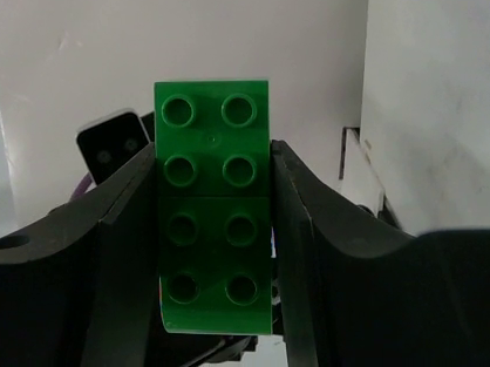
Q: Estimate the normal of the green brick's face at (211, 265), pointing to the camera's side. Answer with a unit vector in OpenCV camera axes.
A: [-0.06, 0.17, -0.98]
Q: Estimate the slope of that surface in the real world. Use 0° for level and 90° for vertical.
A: 87 degrees
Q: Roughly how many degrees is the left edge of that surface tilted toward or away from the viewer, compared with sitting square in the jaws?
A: 4 degrees away from the viewer
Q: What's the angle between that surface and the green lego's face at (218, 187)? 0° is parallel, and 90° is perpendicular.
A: 3 degrees
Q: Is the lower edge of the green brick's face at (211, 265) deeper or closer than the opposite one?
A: Deeper
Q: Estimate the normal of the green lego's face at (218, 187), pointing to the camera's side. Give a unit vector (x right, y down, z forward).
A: [-0.11, 0.13, -0.99]
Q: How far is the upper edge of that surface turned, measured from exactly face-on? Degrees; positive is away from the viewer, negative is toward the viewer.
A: -8
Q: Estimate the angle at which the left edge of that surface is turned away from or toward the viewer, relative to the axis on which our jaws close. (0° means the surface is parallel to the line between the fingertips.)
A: 7 degrees away from the viewer
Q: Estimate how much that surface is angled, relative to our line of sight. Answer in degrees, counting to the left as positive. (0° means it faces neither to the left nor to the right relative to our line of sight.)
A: 9
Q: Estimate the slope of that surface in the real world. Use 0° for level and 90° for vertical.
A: 84 degrees
